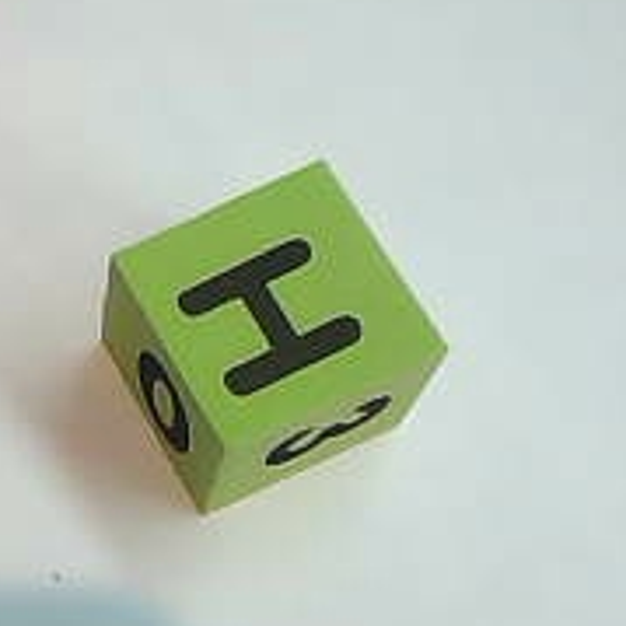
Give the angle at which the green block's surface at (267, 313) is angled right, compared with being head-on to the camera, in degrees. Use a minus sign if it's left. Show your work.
Normal (right, down, forward): x=0.13, y=-0.37, z=-0.92
Result: 7
